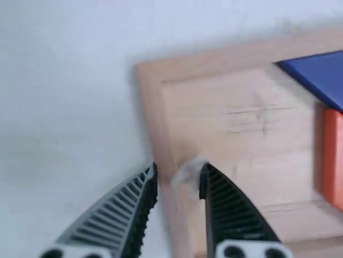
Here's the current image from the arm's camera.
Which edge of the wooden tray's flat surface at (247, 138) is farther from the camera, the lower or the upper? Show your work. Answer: Normal (right, down, forward): x=0.01, y=0.30, z=-0.95
Result: Lower
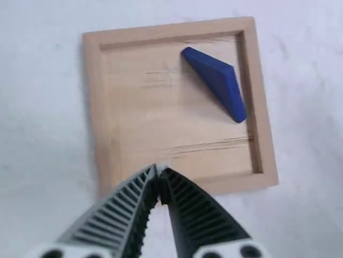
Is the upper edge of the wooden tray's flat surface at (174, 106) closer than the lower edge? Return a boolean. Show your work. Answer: Normal (right, down, forward): x=0.08, y=-0.08, z=-0.99
Result: False
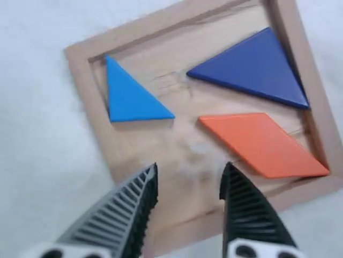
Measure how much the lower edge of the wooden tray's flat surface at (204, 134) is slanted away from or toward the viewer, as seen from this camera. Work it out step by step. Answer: Normal (right, down, forward): x=-0.07, y=0.07, z=-0.99
Result: 5 deg away
